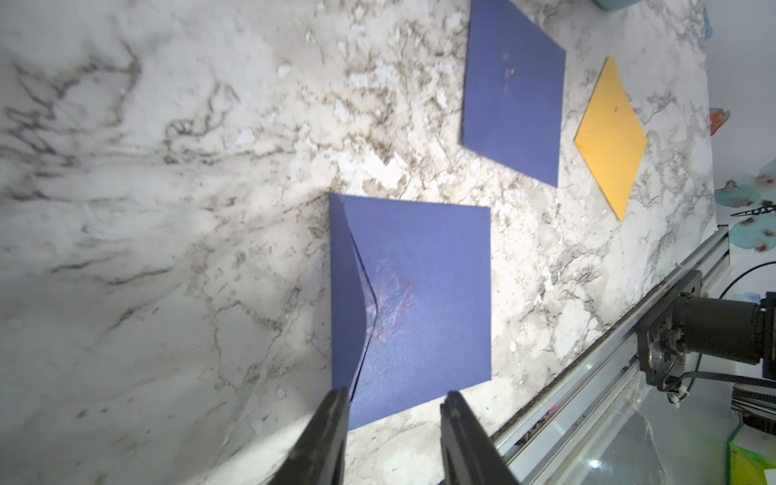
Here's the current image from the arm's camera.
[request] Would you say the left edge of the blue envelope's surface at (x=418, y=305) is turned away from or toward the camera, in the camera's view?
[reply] toward the camera
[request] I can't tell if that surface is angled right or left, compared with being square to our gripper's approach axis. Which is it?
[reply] right
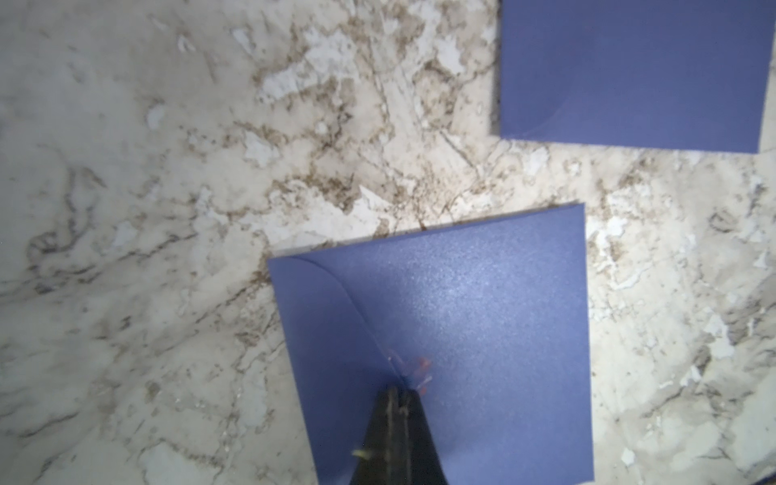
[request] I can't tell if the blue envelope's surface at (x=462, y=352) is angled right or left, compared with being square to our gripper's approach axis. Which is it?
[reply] right
